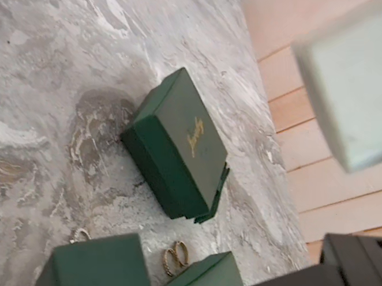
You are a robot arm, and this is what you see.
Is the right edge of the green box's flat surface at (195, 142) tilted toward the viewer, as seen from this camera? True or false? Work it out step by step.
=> Normal (right, down, forward): (0.86, -0.33, -0.39)
Result: false
